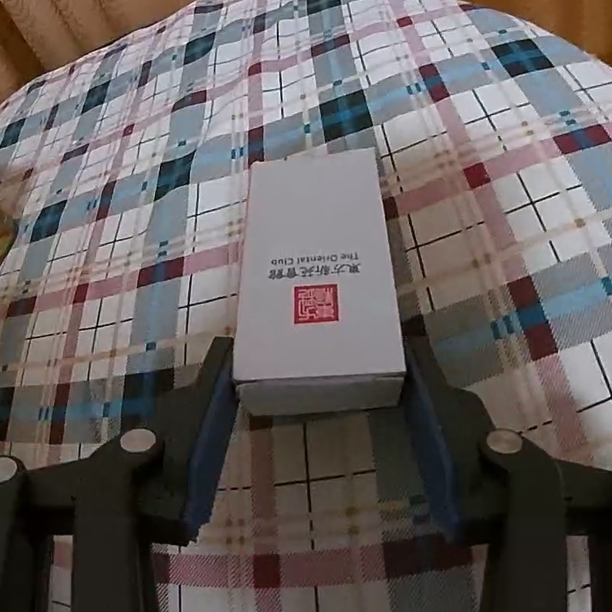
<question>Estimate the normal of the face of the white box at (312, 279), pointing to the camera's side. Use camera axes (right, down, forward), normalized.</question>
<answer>[-0.11, -0.47, -0.88]</answer>
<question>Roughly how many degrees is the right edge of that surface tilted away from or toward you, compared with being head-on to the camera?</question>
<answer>toward by 6°</answer>
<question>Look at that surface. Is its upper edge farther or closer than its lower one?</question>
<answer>farther</answer>
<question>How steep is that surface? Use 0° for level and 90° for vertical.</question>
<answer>14°</answer>
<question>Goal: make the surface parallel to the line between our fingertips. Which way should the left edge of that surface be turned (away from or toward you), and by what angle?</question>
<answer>turn it toward me by 5°</answer>
